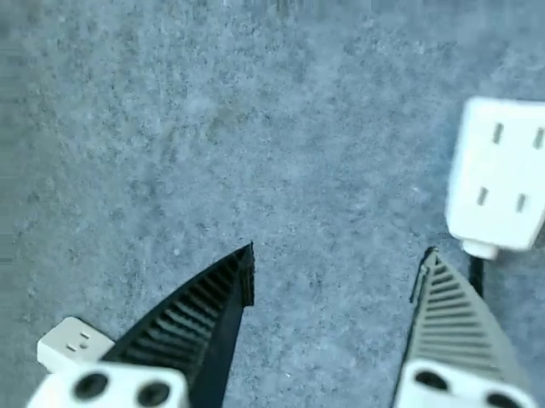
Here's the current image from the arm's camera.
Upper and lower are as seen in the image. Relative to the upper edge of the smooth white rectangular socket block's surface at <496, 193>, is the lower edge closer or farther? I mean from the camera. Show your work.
Normal (right, down, forward): [-0.38, 0.31, -0.87]
Result: farther
